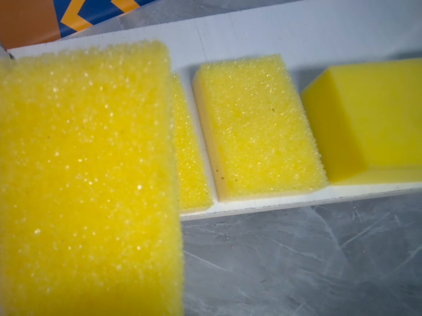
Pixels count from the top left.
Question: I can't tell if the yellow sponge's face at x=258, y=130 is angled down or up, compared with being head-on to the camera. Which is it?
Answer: up

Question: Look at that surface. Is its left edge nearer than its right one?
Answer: yes

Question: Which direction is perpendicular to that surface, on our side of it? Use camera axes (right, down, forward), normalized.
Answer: [0.34, -0.40, -0.85]

